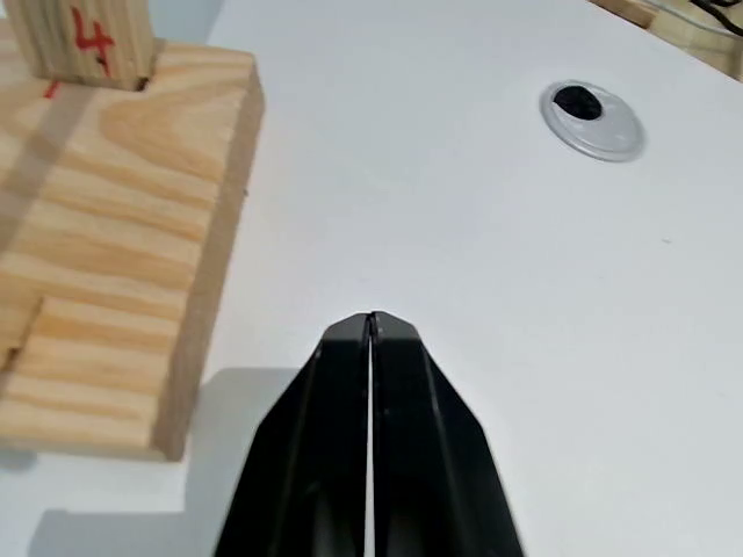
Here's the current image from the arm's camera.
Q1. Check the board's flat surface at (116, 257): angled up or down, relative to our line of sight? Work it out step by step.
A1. Normal (right, down, forward): (0.12, -0.45, -0.89)
Result: up

